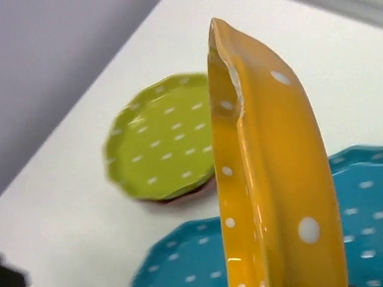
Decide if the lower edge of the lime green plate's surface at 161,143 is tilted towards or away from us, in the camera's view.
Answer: Towards us.
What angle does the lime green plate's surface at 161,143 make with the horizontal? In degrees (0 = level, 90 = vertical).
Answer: 1 degree.
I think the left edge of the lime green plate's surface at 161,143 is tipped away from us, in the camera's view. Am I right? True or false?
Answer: True.
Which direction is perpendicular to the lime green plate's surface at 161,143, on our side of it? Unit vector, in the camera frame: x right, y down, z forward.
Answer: [-0.48, -0.53, -0.70]
